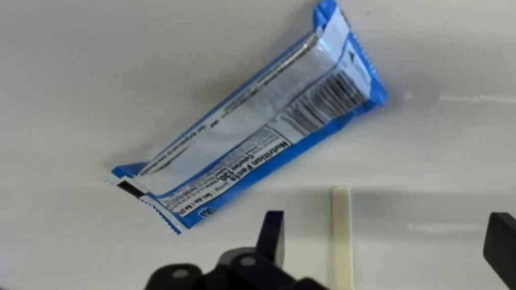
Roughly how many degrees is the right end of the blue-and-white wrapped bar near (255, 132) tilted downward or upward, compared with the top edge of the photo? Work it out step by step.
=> Ends: right (368, 52); left (139, 215)
Result: 36 deg up
